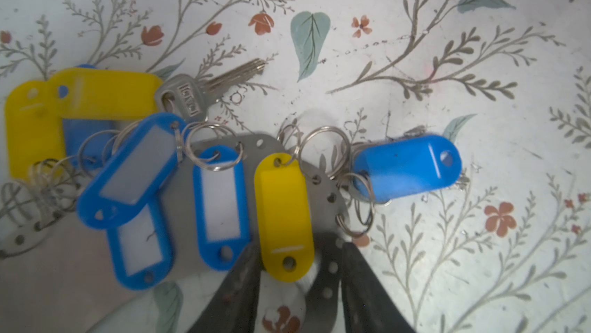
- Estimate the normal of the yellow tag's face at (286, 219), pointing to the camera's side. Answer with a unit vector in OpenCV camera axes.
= (-0.01, 0.04, -1.00)
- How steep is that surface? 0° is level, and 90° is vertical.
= 2 degrees
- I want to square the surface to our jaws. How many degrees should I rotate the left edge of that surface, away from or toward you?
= 0 degrees
